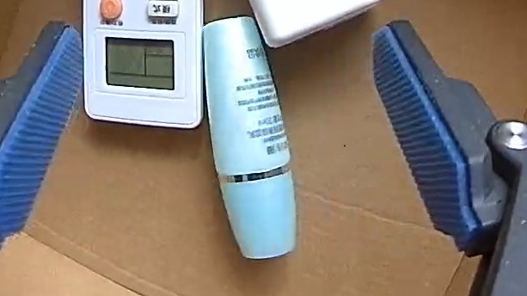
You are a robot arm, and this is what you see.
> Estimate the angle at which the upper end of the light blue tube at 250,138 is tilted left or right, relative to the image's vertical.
9 degrees left
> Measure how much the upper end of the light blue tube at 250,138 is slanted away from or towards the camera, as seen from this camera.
7 degrees towards the camera
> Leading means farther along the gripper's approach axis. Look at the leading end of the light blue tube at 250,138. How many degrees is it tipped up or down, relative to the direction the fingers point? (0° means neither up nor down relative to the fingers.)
55 degrees up
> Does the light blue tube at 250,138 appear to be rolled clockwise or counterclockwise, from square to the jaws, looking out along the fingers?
counterclockwise
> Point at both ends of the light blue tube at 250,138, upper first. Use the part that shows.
232,16 and 268,259
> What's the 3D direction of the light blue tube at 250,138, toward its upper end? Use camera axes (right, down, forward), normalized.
[-0.15, -0.98, -0.13]
